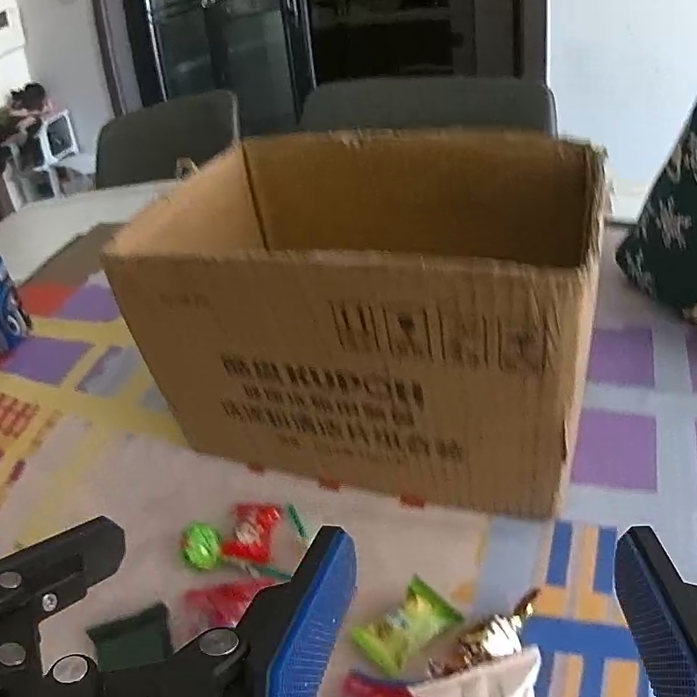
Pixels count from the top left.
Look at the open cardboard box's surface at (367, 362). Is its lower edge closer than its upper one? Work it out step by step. Normal (right, down, forward): (-0.39, 0.65, -0.66)
Result: nope
